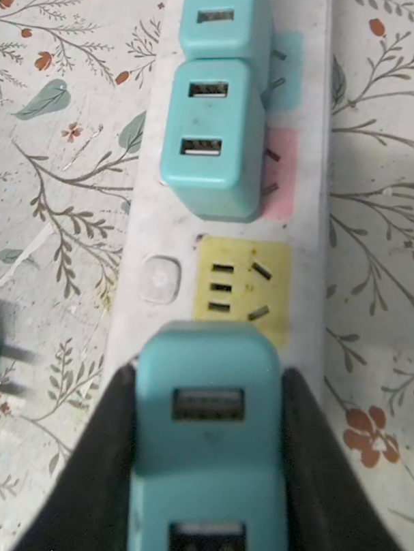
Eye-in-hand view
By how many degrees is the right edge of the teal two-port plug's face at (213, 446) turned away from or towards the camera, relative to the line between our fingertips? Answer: Towards the camera by 3 degrees
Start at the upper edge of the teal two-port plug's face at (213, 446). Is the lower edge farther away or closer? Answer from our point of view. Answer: Farther away
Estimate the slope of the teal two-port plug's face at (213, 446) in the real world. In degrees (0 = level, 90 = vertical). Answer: 15 degrees
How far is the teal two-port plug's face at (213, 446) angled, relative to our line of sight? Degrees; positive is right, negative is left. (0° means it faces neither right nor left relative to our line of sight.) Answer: -2
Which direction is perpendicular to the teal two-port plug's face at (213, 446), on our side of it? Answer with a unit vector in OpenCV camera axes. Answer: x=-0.05, y=0.08, z=-1.00
